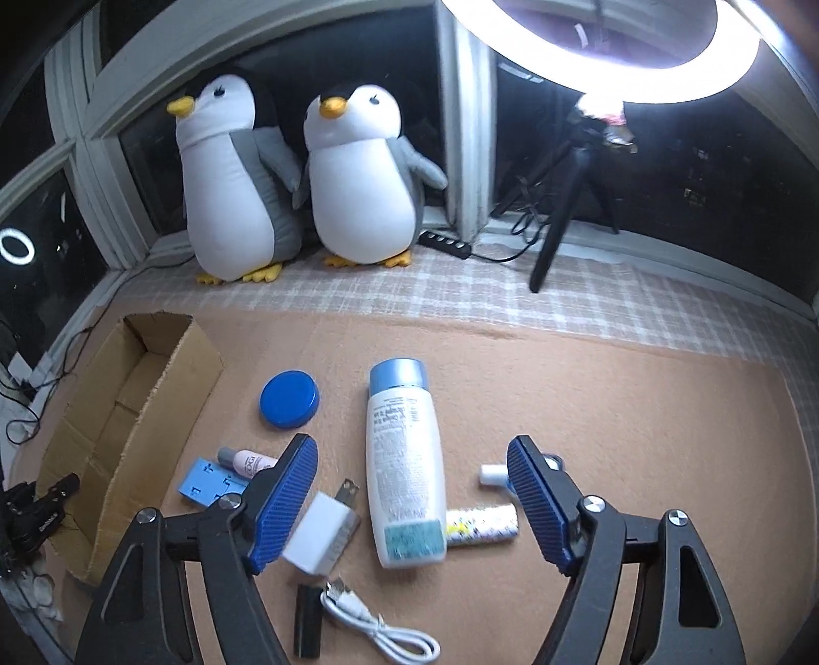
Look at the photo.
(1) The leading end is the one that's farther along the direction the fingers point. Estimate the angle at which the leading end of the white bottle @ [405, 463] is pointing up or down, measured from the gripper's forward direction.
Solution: up by 34 degrees
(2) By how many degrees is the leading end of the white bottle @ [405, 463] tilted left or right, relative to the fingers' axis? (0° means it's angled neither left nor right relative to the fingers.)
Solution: left by 6 degrees
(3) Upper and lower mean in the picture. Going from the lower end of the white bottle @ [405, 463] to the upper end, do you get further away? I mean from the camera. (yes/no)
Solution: yes
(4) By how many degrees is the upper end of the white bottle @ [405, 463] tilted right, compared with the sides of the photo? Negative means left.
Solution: -5
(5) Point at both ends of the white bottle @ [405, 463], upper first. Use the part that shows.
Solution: [397, 358] and [413, 567]
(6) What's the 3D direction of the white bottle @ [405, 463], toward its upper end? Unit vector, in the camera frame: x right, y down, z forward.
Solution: [-0.08, -0.71, 0.70]
